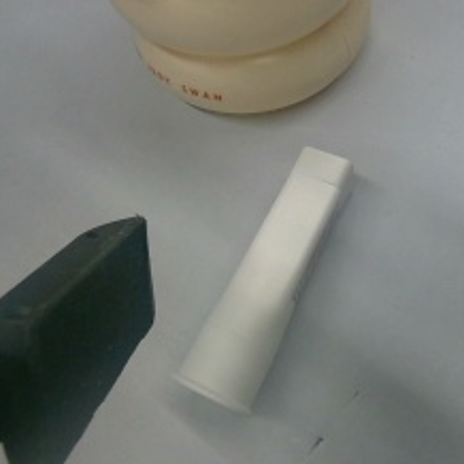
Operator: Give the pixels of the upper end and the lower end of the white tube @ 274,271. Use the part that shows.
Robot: 334,153 and 208,399
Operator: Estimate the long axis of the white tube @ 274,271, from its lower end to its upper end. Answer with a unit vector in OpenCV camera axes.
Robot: x=0.47, y=-0.83, z=0.29
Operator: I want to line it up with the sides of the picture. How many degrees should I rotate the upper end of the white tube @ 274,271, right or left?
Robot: turn it 27 degrees left
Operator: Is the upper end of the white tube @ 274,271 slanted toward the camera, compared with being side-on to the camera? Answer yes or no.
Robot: no
